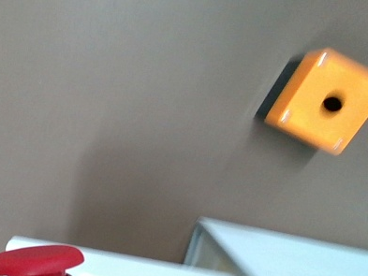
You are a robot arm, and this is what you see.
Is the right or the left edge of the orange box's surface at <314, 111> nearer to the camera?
left
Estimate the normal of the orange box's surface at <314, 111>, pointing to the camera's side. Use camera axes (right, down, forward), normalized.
x=0.19, y=0.11, z=-0.98
